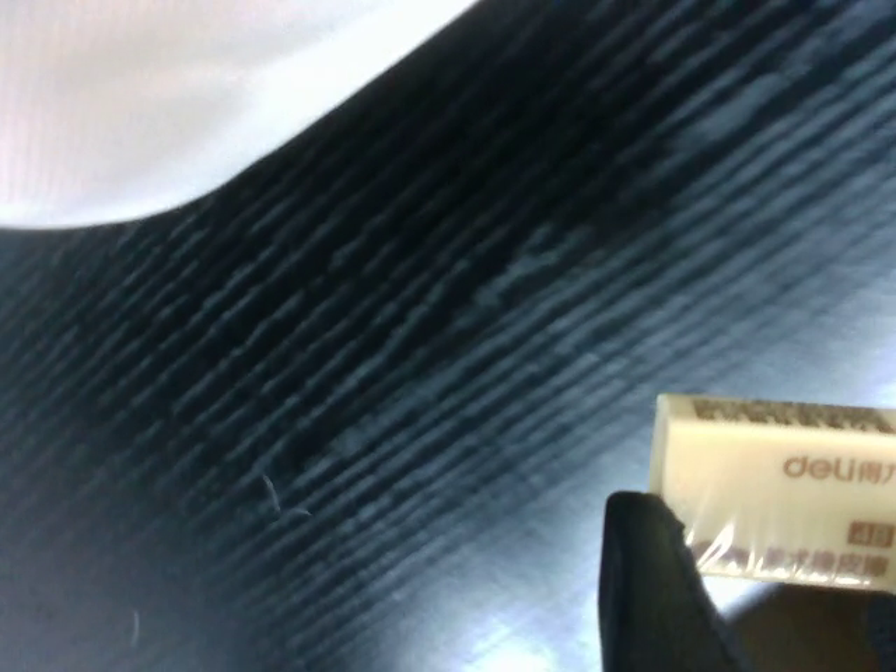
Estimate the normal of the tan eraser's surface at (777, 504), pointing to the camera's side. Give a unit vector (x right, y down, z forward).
(-0.07, 0.20, -0.98)
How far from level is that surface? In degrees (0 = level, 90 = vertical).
7°
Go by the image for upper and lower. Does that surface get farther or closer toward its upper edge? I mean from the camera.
Closer
